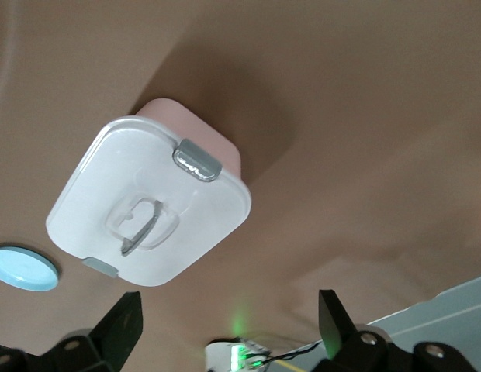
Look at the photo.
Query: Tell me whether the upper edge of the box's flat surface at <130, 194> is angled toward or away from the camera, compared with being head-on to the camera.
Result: Toward the camera
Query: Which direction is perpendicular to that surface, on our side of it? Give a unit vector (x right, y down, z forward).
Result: (-0.07, 0.63, -0.78)
